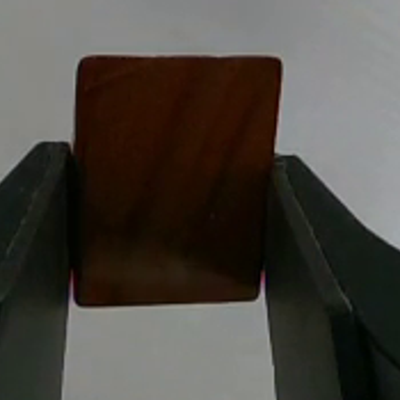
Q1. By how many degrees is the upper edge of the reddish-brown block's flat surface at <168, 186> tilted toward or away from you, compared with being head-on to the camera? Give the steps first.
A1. Normal (right, down, forward): x=0.13, y=0.42, z=-0.90
Result: 24 degrees toward me.

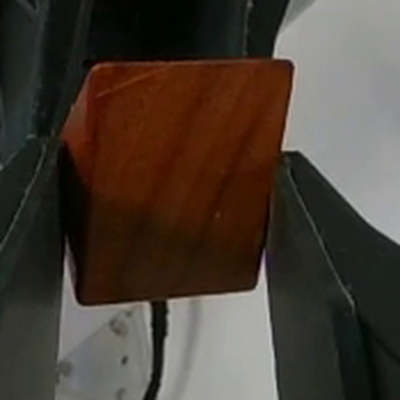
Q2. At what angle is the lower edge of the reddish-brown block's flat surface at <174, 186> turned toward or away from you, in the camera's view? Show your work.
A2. Normal (right, down, forward): x=0.21, y=0.49, z=-0.85
Result: 29 degrees away from me.

